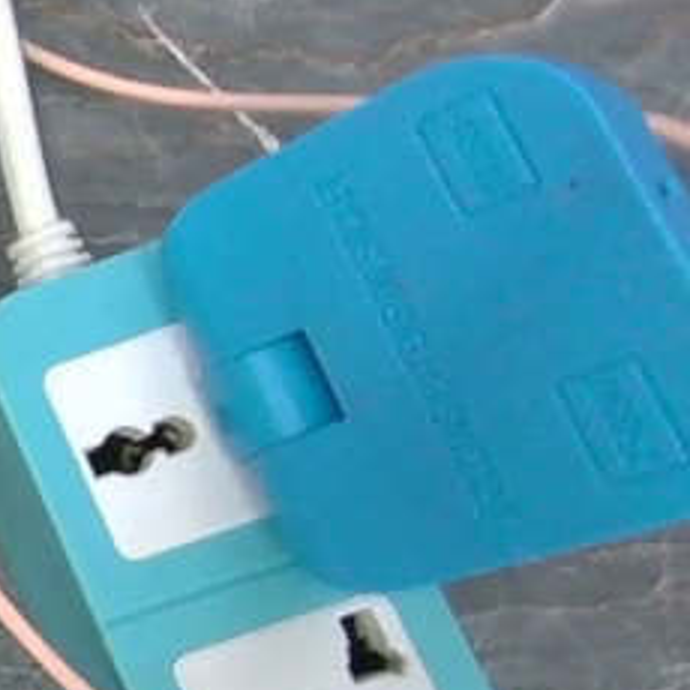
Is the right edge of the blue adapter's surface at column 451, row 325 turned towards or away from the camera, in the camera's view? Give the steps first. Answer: Normal (right, down, forward): (-0.39, 0.07, -0.92)
Result: towards the camera
